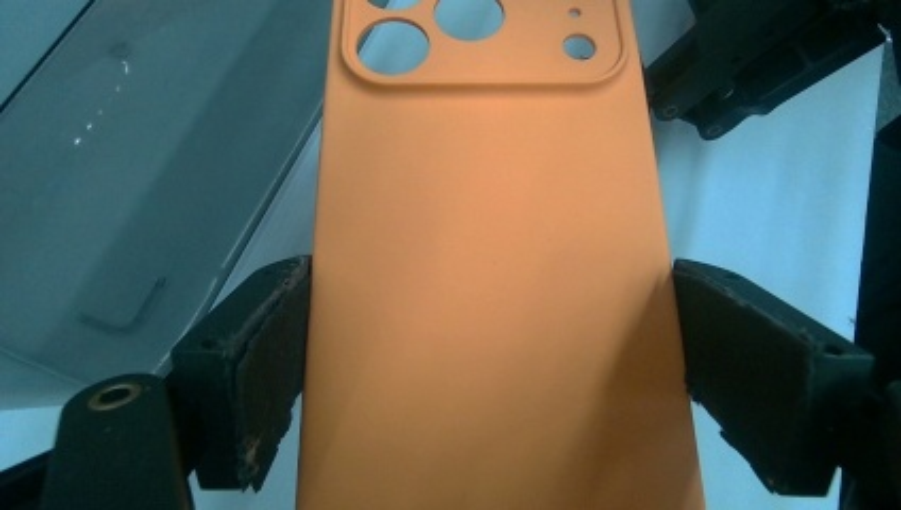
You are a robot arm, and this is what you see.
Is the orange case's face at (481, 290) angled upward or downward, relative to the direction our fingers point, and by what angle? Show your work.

Normal (right, down, forward): (0.01, -0.22, -0.98)
Fingers: (0.00, -0.30, 0.95)
Result: 30° up

